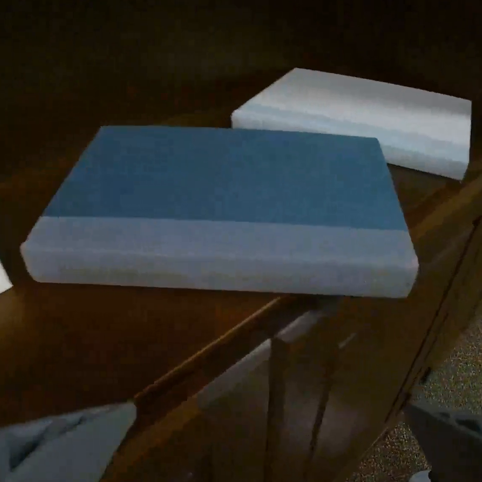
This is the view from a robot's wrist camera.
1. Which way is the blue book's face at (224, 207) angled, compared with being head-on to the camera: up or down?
Up
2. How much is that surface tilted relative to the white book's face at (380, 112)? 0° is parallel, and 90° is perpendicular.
1 deg
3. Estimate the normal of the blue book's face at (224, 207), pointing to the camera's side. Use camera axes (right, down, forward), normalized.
[-0.02, -0.78, -0.62]
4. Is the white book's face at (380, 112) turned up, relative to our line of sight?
Yes
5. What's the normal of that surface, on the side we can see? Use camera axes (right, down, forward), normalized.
[-0.02, -0.79, -0.62]
